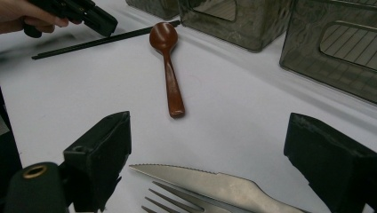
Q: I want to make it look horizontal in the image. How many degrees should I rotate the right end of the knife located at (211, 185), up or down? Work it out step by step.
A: Ends: right (307, 211); left (131, 162)
Result: turn it 15° up
